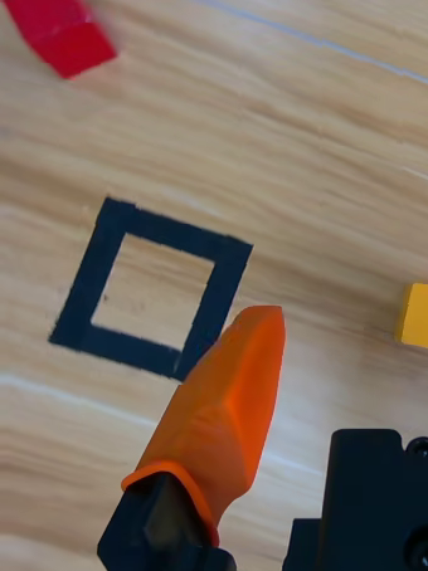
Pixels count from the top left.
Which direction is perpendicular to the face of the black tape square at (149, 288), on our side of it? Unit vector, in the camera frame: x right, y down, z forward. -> x=-0.26, y=-0.10, z=-0.96
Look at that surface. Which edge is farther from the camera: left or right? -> left
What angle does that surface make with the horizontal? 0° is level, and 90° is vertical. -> 0 degrees
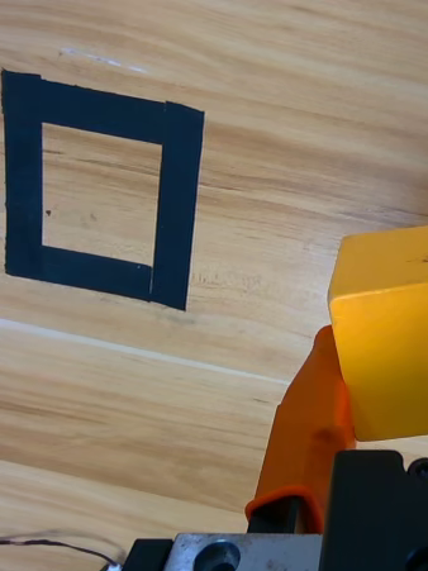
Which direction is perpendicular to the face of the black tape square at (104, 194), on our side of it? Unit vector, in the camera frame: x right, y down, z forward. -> x=-0.42, y=0.20, z=-0.89
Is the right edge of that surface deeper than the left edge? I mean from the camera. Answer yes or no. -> no
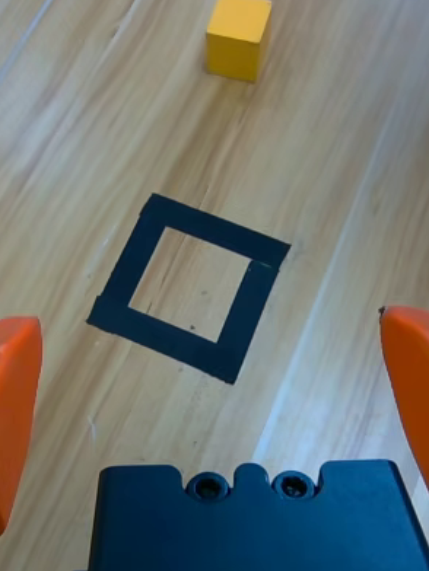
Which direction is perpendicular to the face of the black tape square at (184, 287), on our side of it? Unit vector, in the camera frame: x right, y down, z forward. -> x=-0.01, y=-0.34, z=-0.94
